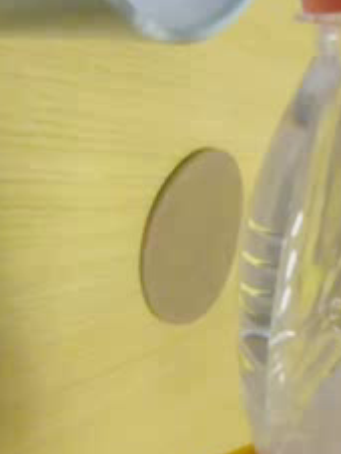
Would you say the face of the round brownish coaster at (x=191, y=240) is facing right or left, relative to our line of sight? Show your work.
Normal (right, down, forward): (0.81, 0.22, -0.55)
Result: right
